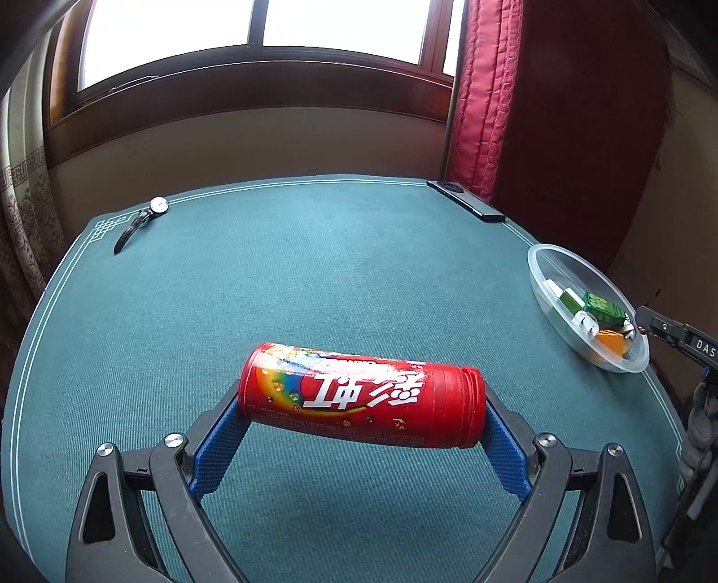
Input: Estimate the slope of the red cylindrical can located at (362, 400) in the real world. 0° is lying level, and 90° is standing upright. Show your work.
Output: Ends: right (485, 410); left (240, 377)
Axis, left to right (right, down, forward): x=0.99, y=0.12, z=-0.08
Up: x=0.14, y=-0.74, z=-0.66
Result: 6°
